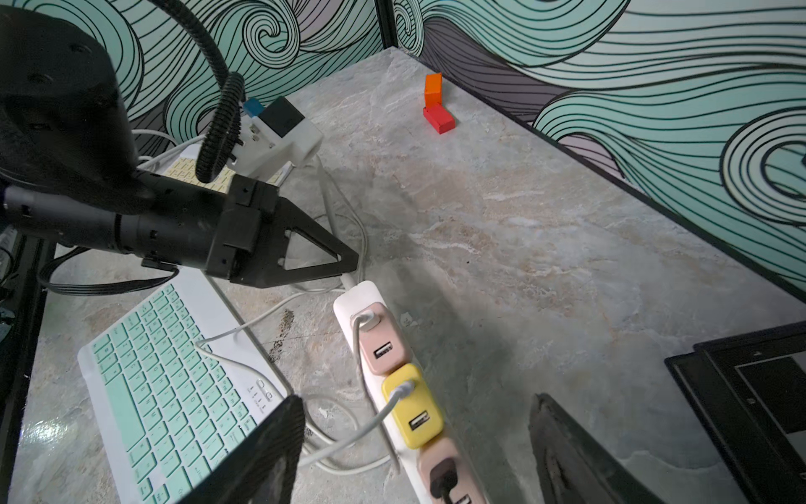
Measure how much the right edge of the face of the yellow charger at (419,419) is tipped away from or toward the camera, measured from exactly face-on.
0 degrees

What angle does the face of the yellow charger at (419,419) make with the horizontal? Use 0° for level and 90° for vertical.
7 degrees

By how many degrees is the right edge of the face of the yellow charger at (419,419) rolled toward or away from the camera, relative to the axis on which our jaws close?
1 degree toward

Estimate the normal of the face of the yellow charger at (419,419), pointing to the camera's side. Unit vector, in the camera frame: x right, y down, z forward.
x=-0.05, y=-0.54, z=-0.84

